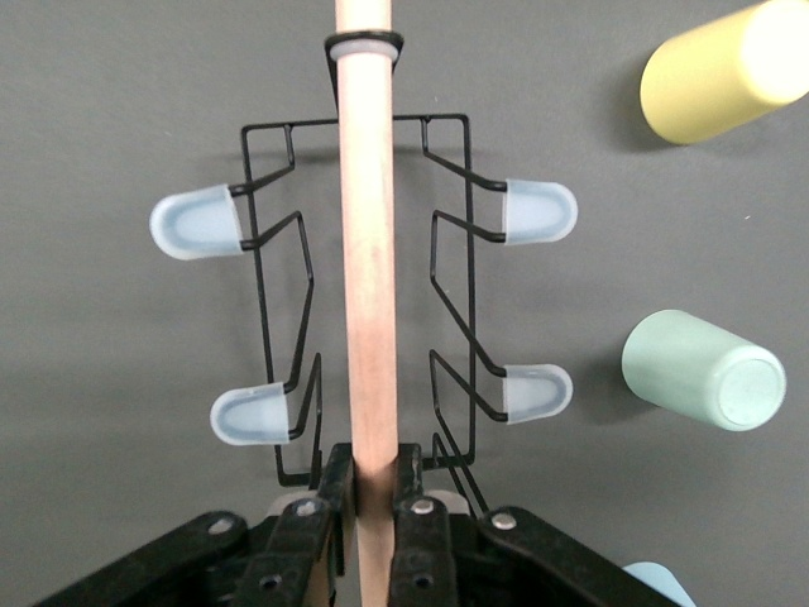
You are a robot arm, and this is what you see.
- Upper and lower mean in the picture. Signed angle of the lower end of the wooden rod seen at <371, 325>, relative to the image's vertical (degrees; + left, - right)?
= -2
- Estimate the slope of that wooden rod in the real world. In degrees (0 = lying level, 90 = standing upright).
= 2°.
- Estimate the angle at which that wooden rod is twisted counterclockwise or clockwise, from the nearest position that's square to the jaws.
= 0°.
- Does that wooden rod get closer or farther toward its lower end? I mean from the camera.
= Farther.
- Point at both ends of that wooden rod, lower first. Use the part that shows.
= <379, 606> and <363, 53>
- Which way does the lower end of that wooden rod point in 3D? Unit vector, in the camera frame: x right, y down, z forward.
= x=0.02, y=0.98, z=0.18
